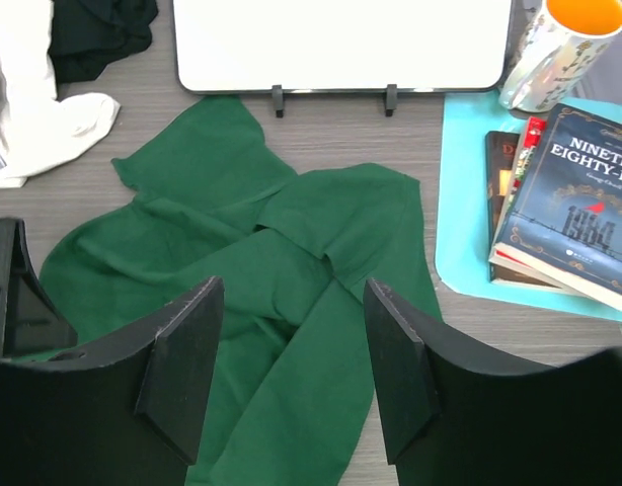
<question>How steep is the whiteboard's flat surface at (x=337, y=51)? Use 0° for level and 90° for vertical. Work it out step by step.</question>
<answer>Normal (right, down, forward): (-0.01, 0.27, -0.96)
Up: (0.02, -0.39, -0.92)
Result: 38 degrees</answer>
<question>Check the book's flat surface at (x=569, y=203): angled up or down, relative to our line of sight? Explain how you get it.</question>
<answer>Normal (right, down, forward): (-0.01, -0.41, -0.91)
Result: up</answer>
